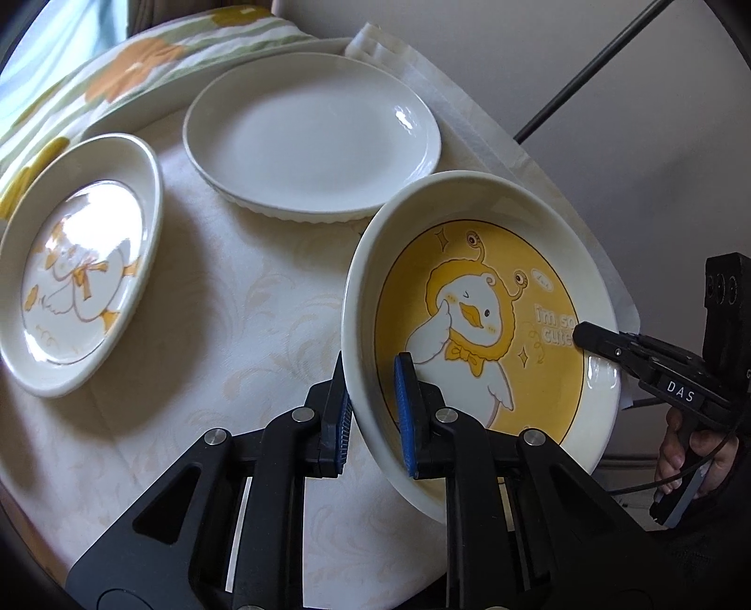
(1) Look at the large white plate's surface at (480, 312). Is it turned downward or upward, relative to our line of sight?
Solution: up
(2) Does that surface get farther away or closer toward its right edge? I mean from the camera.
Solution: farther away
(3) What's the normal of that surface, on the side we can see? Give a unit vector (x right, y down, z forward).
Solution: [0.29, -0.24, -0.93]
